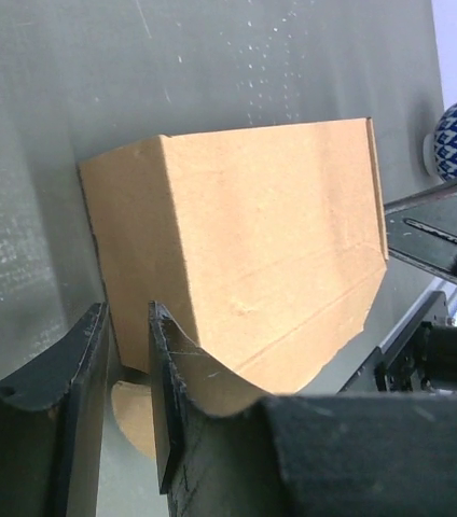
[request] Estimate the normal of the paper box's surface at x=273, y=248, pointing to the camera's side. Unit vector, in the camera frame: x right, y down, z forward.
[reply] (0.80, 0.00, -0.61)
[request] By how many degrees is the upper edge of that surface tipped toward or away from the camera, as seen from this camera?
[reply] away from the camera by 2°
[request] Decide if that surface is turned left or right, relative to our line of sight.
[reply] right
